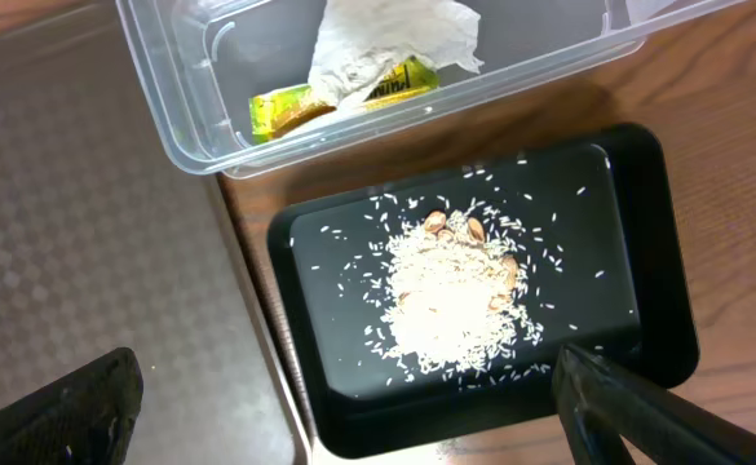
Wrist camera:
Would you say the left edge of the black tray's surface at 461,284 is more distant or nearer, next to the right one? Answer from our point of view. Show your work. Normal (right, down, forward): x=0.08, y=0.10, z=-0.99
Result: nearer
